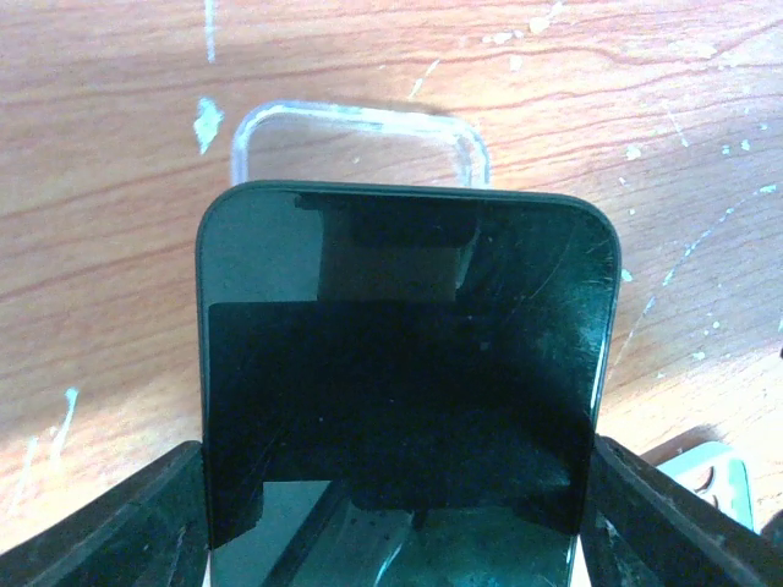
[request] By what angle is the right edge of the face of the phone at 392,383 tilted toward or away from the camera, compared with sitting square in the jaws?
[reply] Away by 3 deg.
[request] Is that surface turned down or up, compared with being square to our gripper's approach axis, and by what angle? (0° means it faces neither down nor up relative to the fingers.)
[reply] Up by 16 deg.
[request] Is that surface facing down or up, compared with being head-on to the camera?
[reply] Down.
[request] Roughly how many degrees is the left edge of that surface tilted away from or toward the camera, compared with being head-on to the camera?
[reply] Toward by 3 deg.
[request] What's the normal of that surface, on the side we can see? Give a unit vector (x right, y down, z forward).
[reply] (0.04, 0.15, -0.99)
